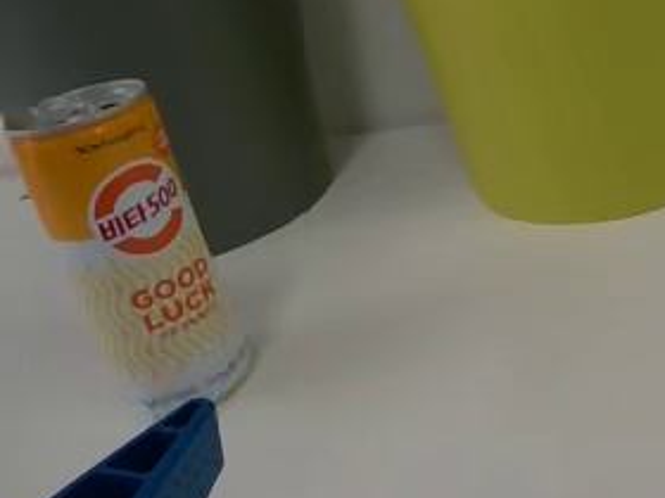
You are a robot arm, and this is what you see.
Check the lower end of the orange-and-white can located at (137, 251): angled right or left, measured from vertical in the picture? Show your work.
Ends: lower (204, 406); upper (68, 92)
Result: Right.

